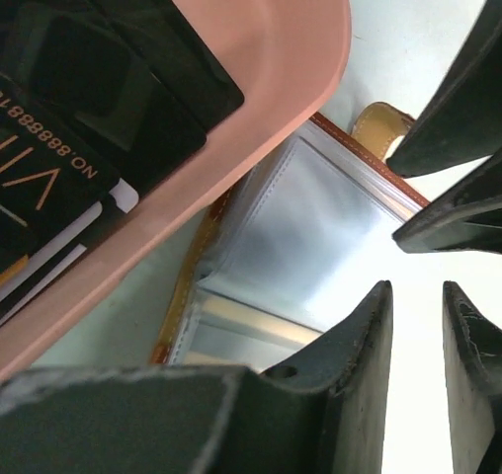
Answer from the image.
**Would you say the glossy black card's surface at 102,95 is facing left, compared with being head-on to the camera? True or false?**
False

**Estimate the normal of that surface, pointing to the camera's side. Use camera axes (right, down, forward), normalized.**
[0.59, -0.06, -0.80]

